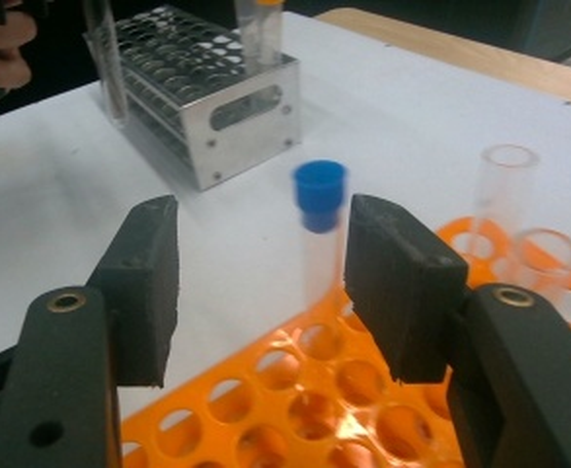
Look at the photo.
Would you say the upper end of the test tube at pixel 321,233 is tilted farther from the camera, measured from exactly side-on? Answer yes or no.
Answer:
No
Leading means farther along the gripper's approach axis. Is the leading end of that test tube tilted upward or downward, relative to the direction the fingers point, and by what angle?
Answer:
66° down
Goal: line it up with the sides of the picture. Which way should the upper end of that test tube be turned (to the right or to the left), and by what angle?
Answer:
Turn it 1° right
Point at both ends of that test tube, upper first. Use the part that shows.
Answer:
321,161 and 322,305
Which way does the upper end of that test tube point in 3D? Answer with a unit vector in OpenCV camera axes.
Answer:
[-0.06, -0.74, -0.67]
